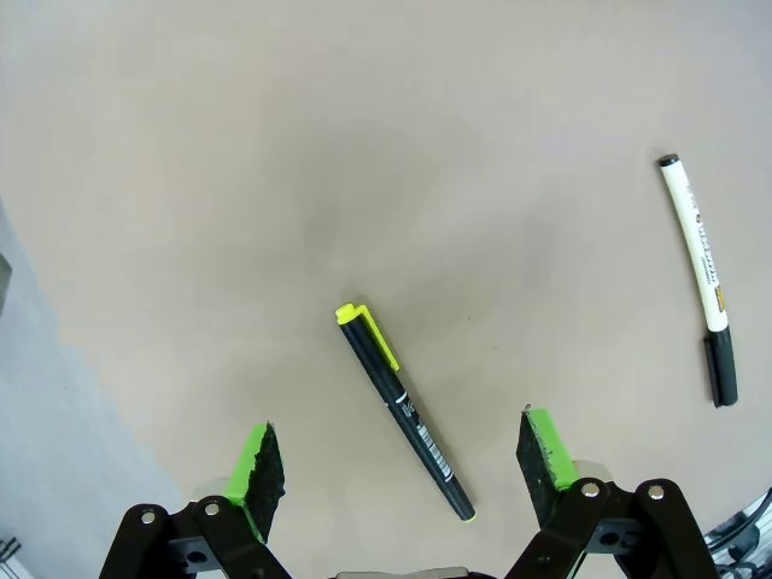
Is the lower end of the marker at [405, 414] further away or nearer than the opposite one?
Further away.
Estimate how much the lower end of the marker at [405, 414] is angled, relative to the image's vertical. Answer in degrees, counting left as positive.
-30
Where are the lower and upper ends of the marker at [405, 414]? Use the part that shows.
[469, 521] and [343, 305]
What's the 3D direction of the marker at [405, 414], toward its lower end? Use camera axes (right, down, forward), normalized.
x=0.46, y=0.87, z=0.19
